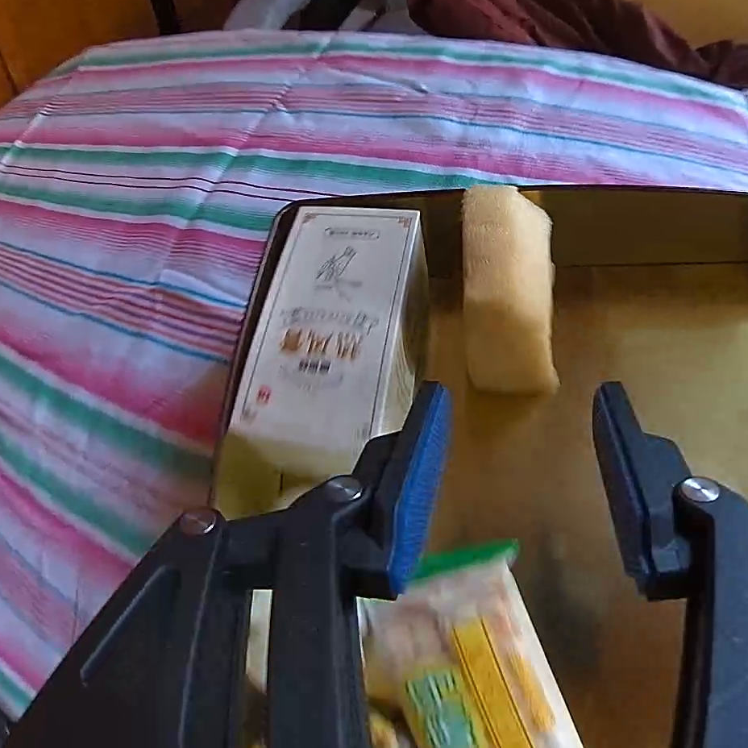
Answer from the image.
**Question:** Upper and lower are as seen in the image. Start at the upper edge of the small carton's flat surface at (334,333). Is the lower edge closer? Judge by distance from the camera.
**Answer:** yes

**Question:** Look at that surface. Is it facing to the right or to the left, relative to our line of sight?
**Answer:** to the left

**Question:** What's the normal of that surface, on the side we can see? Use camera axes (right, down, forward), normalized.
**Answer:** (-0.20, -0.39, -0.90)

